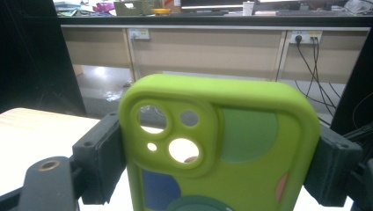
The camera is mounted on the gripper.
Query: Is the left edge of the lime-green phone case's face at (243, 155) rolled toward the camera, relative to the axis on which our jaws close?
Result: nope
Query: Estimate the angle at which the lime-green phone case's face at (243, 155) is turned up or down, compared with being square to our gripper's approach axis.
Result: 2 degrees down
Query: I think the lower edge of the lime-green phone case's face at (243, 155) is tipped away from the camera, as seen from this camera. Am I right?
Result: yep
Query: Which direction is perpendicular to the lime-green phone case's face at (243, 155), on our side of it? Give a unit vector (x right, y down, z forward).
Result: x=-0.16, y=0.33, z=-0.93
